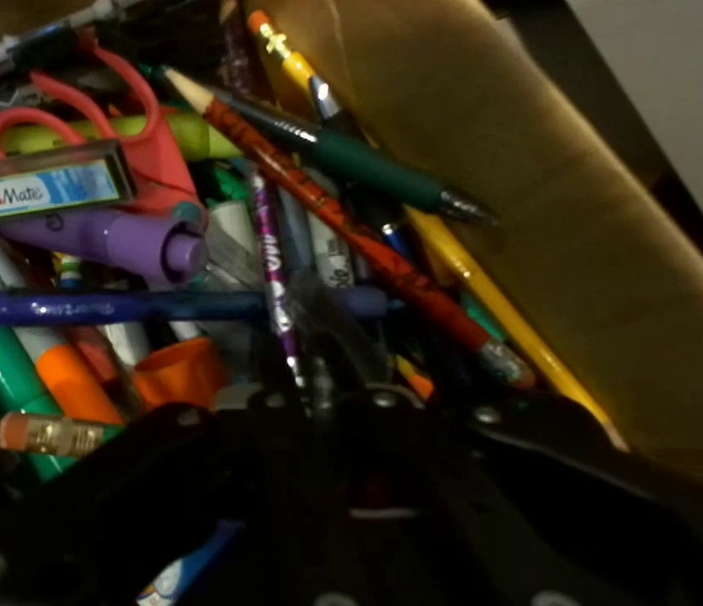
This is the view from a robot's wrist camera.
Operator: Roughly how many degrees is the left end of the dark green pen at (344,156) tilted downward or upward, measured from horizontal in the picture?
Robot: 25 degrees up
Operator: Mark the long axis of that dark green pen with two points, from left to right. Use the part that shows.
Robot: (204,89) and (493,227)
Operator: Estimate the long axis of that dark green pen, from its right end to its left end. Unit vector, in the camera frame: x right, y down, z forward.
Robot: x=-0.88, y=-0.47, z=-0.09
